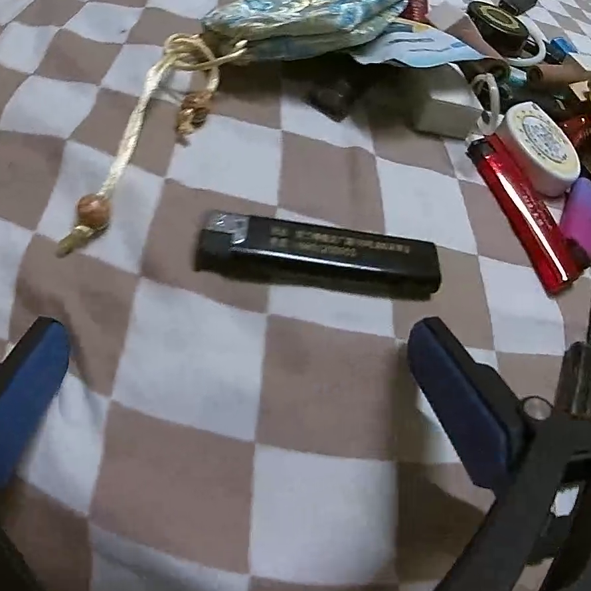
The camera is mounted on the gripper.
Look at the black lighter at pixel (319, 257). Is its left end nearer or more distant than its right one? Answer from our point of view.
nearer

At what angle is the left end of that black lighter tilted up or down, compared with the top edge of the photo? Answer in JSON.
{"direction": "up", "degrees": 9}

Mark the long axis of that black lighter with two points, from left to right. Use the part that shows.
(196, 237) and (442, 274)

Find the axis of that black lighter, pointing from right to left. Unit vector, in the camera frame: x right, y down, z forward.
(-0.97, -0.15, -0.17)

